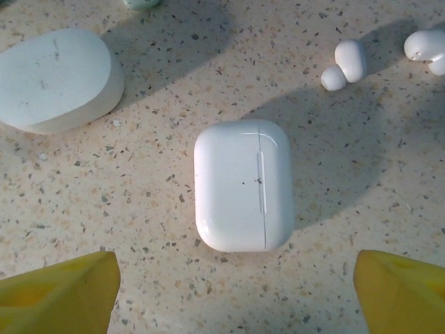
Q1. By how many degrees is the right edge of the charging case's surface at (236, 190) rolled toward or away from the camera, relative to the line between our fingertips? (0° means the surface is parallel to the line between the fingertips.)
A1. 7 degrees toward.

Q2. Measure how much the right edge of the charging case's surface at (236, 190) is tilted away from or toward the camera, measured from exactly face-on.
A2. 7 degrees toward.

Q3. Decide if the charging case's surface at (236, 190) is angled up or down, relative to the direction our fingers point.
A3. Up.

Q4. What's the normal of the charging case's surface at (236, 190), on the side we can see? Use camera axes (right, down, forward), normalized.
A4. x=-0.17, y=-0.07, z=-0.98

